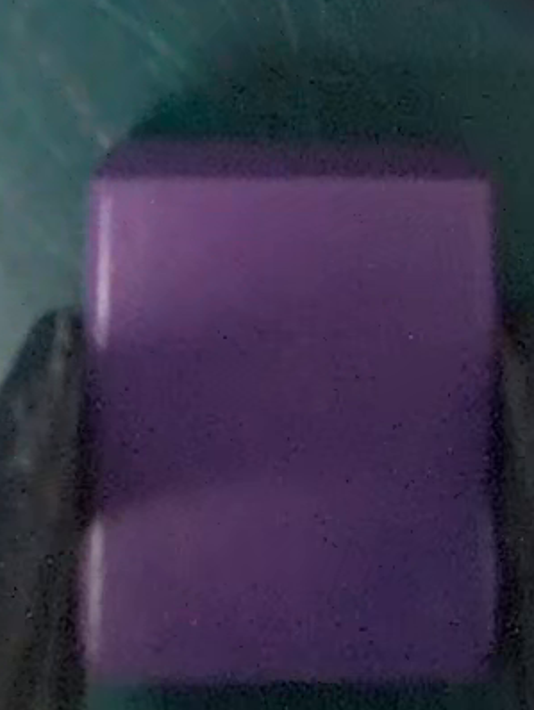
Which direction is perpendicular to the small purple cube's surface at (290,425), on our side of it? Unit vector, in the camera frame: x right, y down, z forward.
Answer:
[0.02, 0.30, -0.96]
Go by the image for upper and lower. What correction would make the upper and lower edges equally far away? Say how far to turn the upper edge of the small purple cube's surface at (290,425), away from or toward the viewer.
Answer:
turn it away from the viewer by 20°
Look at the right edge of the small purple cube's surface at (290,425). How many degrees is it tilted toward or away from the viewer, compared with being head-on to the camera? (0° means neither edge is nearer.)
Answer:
away by 2°
